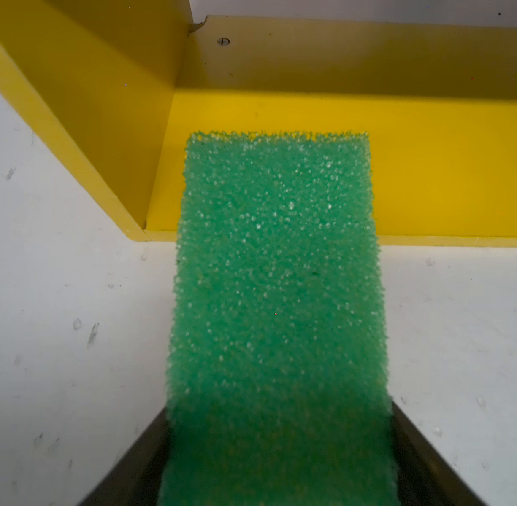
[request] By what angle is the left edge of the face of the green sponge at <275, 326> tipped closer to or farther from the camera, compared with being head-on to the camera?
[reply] Closer by 3°.
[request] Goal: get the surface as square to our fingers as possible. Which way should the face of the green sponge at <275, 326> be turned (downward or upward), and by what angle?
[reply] Turn it down by 44°.
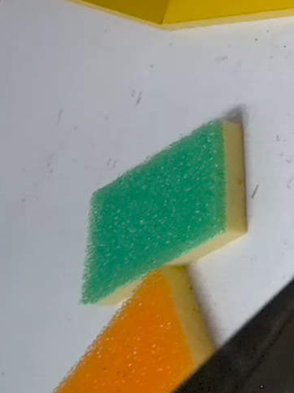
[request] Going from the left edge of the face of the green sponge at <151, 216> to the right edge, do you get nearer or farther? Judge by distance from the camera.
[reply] Nearer.
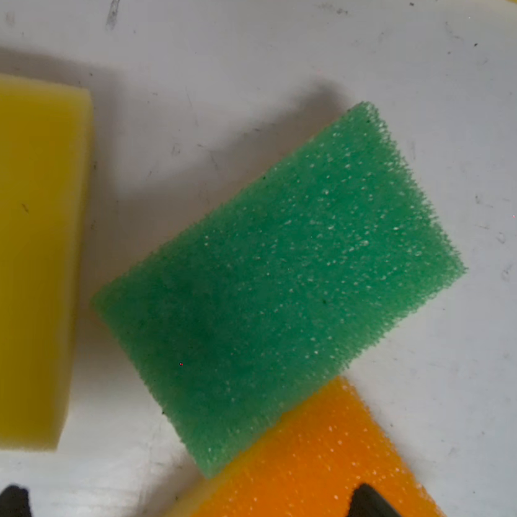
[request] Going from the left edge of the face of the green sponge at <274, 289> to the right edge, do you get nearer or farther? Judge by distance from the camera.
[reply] Farther.
